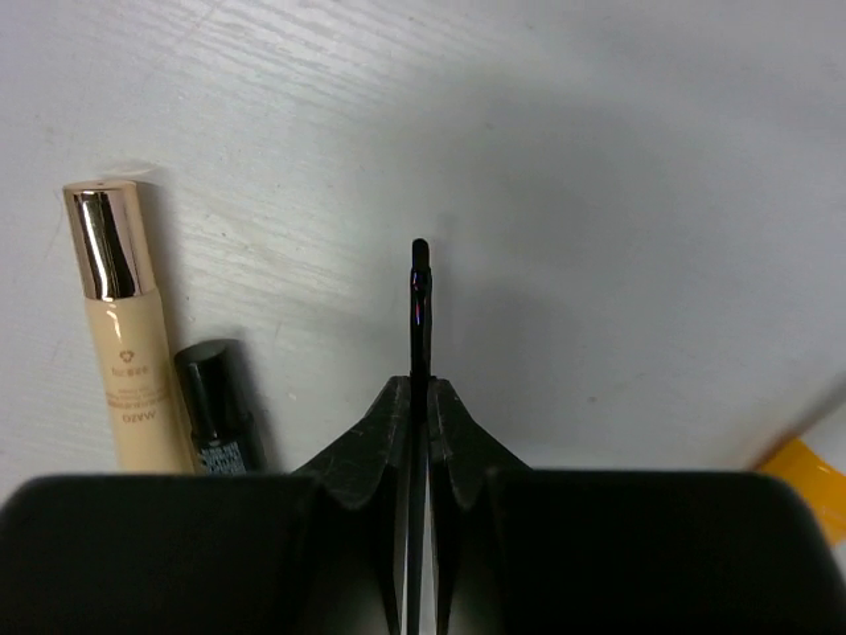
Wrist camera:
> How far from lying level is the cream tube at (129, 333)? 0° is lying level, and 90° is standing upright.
1 degree
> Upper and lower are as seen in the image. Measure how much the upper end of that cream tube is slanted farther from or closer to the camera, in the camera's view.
21 degrees closer to the camera
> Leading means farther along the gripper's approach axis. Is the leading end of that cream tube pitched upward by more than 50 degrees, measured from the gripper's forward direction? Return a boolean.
true
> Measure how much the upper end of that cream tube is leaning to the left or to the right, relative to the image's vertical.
10 degrees to the left
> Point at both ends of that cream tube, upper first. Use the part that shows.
(102, 180) and (156, 481)
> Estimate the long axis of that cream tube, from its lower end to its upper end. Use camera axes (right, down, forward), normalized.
x=0.02, y=-0.94, z=-0.34
